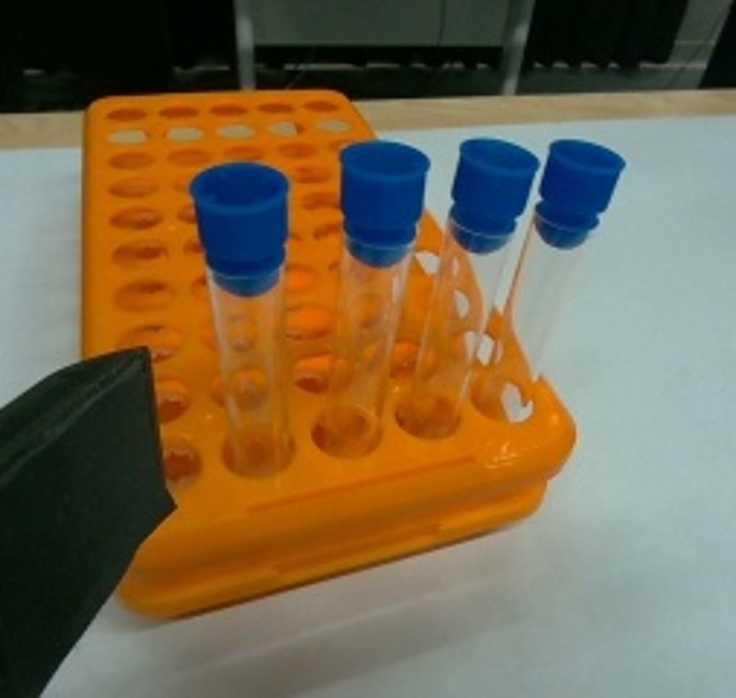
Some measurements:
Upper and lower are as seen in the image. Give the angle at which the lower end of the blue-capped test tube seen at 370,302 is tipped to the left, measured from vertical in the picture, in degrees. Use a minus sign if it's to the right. 8
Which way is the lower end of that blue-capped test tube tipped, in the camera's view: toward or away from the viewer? Away
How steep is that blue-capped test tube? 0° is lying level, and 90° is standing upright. 86°
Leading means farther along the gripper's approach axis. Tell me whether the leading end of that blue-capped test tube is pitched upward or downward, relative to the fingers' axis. Down
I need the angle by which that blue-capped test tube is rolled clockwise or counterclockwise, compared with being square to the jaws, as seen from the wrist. 10° CW
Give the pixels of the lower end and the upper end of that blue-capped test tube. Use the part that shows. 347,457 and 394,142
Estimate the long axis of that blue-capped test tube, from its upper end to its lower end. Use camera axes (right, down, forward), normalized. x=-0.11, y=0.70, z=0.71
